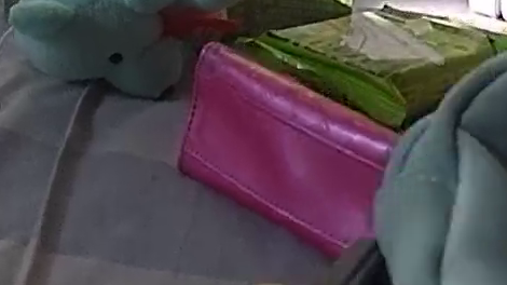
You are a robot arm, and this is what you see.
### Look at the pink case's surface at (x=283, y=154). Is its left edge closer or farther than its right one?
farther

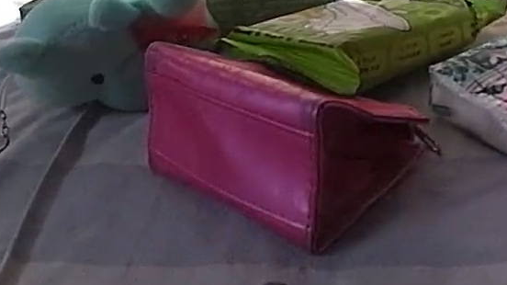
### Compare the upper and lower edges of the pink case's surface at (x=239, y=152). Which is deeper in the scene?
the lower edge

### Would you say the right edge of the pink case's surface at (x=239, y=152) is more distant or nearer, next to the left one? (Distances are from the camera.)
nearer

